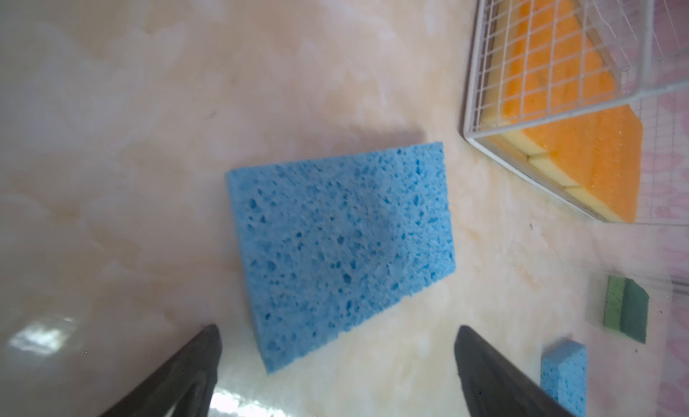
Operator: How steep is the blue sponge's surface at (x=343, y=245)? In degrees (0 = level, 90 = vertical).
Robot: 0 degrees
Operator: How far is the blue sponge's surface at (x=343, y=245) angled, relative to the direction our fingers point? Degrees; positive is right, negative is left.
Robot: 31
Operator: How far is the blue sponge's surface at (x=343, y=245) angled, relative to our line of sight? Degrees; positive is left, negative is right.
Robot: -31
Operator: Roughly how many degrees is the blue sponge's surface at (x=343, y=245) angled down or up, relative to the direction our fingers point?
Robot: 26 degrees up
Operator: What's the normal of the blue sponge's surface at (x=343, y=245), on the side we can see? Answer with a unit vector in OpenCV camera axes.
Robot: x=0.52, y=0.03, z=-0.86
